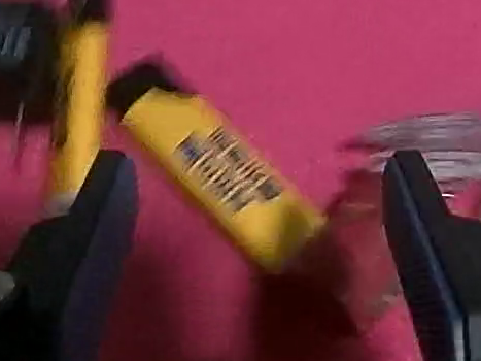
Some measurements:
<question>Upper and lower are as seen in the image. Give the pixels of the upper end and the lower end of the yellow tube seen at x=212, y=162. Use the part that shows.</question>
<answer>x=124, y=71 and x=302, y=251</answer>
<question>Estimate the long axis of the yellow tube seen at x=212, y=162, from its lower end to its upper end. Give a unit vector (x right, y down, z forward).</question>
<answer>(-0.69, -0.69, 0.24)</answer>
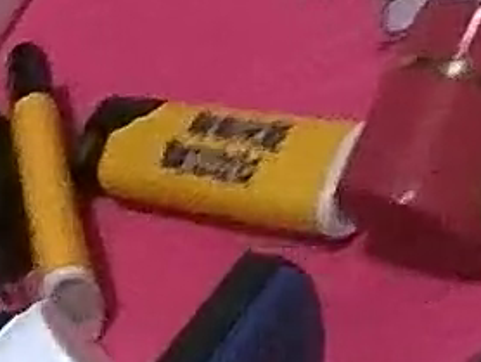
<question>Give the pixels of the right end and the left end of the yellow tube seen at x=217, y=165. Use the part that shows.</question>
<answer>x=357, y=185 and x=79, y=140</answer>
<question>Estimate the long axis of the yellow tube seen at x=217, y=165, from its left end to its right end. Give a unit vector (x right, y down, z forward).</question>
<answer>(0.72, 0.10, -0.69)</answer>
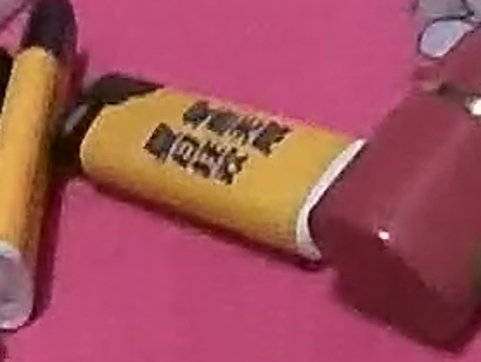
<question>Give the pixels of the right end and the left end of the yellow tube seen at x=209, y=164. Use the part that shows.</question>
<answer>x=343, y=204 and x=77, y=123</answer>
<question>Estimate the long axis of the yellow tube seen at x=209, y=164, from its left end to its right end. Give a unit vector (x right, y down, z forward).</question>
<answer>(0.68, 0.20, -0.71)</answer>
